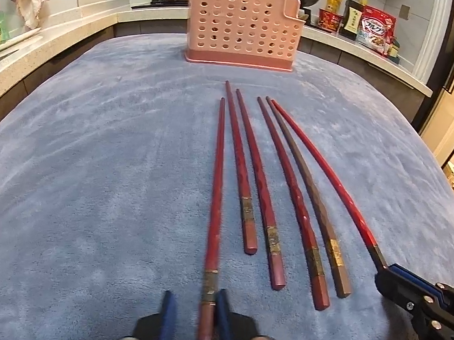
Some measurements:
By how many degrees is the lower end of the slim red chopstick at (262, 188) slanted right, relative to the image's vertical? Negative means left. 12
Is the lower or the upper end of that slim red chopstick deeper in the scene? upper
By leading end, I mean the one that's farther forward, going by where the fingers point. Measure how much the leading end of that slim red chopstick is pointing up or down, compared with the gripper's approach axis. 43° up
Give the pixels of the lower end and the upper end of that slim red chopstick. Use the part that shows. (278, 289) and (237, 89)
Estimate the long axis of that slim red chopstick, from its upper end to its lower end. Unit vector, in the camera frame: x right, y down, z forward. (0.06, 0.68, -0.73)
